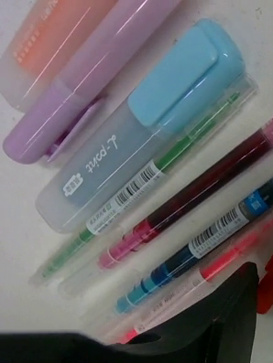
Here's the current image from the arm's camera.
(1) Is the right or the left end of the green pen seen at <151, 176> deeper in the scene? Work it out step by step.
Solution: Ends: right <255, 84>; left <33, 283>
Axis, left to right (right, down, forward): [0.60, -0.59, -0.55]
Result: left
